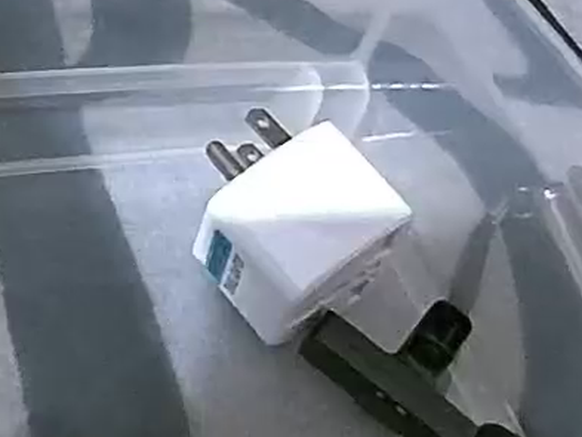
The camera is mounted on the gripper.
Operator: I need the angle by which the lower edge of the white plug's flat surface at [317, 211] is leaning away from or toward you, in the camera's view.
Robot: Toward by 25°.
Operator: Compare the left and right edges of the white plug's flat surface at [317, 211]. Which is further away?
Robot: Right.
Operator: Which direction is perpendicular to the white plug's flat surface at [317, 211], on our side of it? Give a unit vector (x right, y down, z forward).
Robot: (0.14, -0.41, -0.90)
